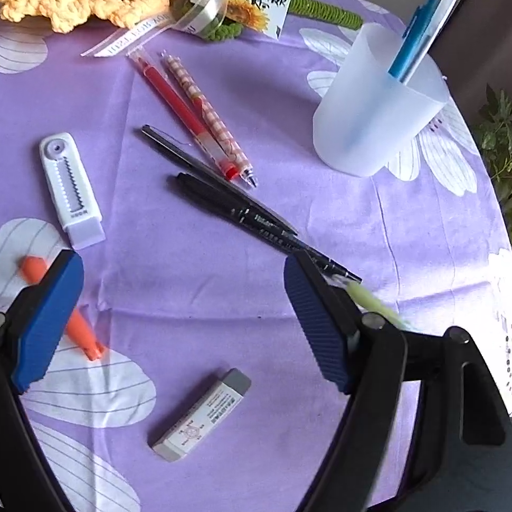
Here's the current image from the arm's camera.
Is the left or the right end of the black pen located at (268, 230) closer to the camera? the left end
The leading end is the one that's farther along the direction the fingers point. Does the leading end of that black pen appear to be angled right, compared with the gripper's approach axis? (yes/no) no
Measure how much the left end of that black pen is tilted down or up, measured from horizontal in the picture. 29 degrees up
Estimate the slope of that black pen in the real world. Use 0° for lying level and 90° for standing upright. 0 degrees
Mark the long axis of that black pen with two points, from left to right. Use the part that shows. (175, 178) and (360, 281)
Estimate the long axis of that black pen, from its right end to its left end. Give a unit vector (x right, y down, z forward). x=-0.86, y=-0.48, z=-0.15
